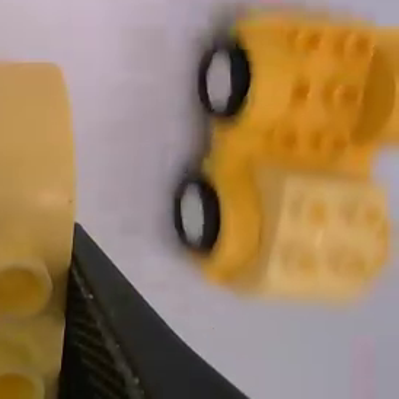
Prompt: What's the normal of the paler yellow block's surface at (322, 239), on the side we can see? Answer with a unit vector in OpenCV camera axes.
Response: (0.37, 0.39, -0.84)

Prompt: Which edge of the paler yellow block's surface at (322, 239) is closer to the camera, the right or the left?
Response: left

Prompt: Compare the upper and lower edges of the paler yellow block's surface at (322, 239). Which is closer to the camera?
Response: upper

